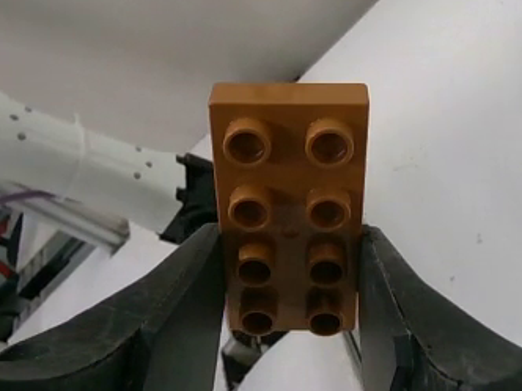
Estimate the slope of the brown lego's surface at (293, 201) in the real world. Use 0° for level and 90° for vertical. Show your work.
Normal (right, down, forward): [-0.06, 0.56, -0.83]
Up: [-0.70, -0.45, -0.56]
Result: 76°
